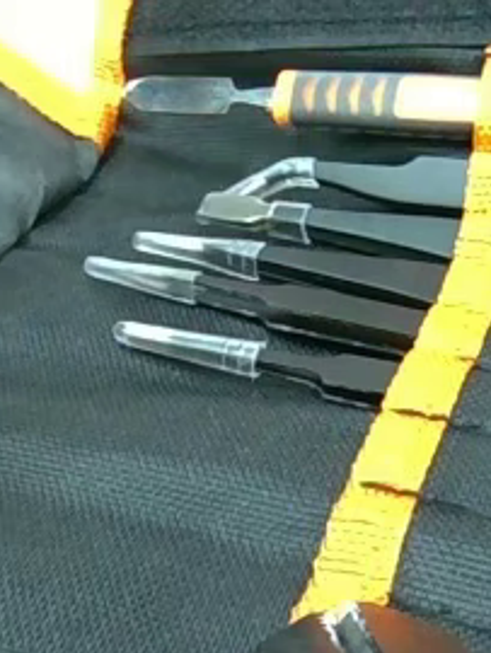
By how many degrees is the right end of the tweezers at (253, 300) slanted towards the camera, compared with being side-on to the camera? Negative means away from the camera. 27
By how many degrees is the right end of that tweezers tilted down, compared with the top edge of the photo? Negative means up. 12
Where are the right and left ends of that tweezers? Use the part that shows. (418, 334) and (85, 265)
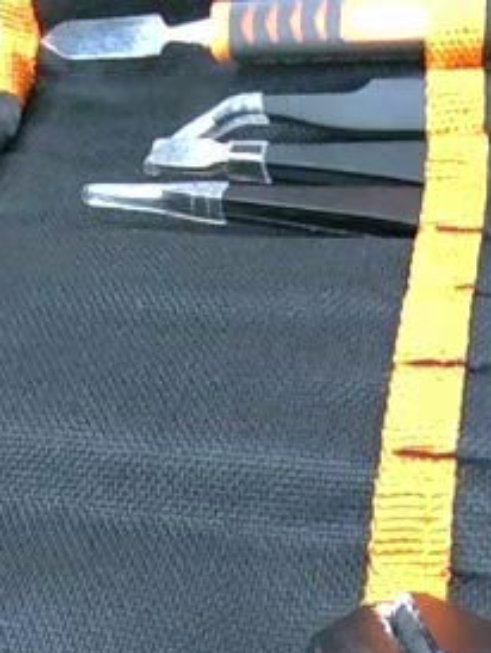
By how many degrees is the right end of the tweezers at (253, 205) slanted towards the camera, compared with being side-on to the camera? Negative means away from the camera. 16
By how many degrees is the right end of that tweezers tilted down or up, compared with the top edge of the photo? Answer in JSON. {"direction": "down", "degrees": 4}
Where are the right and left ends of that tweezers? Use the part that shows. (419, 216) and (84, 195)
